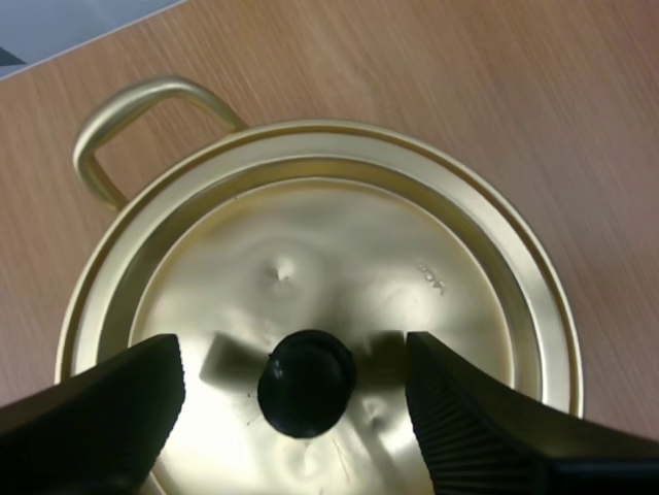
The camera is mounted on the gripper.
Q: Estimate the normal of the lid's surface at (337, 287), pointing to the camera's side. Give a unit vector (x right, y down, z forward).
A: x=-0.03, y=-0.08, z=-1.00
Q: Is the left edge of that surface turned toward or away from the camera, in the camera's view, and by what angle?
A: 1 degree away from the camera
